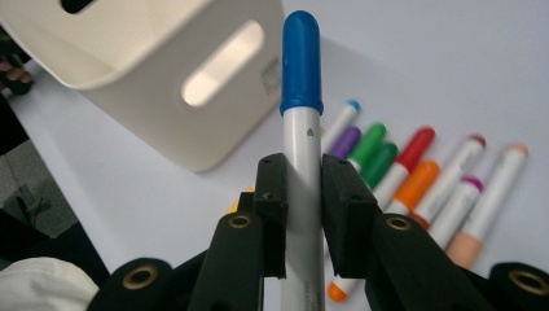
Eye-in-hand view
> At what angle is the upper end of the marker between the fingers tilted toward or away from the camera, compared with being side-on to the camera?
18 degrees away
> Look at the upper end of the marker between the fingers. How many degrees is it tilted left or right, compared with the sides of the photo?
1 degree left
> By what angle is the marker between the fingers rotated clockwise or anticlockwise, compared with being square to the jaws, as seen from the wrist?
0 degrees
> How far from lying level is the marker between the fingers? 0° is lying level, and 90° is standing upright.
12 degrees
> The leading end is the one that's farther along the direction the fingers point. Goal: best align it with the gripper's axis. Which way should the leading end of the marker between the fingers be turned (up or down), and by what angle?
turn it 57 degrees down
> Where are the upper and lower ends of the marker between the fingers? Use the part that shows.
(300, 11) and (307, 310)
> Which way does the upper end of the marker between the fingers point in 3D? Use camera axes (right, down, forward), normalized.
x=0.01, y=-0.97, z=0.26
